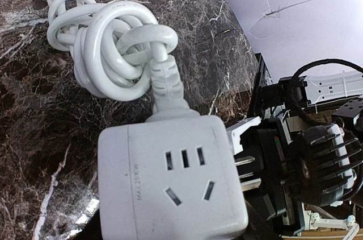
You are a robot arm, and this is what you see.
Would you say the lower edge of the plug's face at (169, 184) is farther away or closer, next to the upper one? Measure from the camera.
closer
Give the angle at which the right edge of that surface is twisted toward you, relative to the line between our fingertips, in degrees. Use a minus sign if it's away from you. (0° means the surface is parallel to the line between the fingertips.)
-3
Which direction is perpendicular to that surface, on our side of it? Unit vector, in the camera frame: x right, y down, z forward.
x=0.04, y=-0.50, z=-0.87
